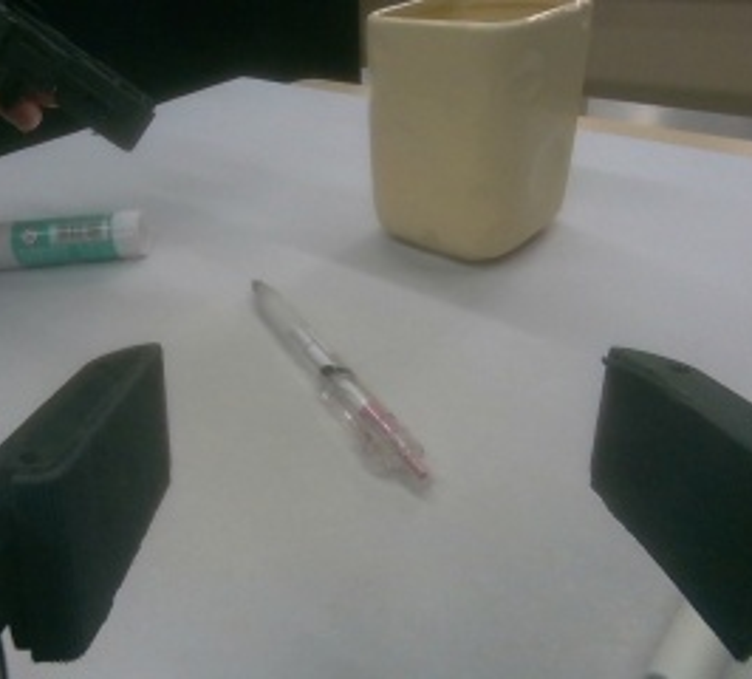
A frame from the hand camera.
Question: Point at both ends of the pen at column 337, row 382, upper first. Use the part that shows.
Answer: column 252, row 284 and column 424, row 482

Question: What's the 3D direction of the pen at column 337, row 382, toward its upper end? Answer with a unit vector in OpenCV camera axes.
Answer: x=-0.53, y=-0.51, z=0.68

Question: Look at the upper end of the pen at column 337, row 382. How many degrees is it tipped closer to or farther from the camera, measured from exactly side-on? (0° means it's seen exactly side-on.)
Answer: farther by 45°

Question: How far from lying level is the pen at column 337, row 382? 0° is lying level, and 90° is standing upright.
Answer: 1°

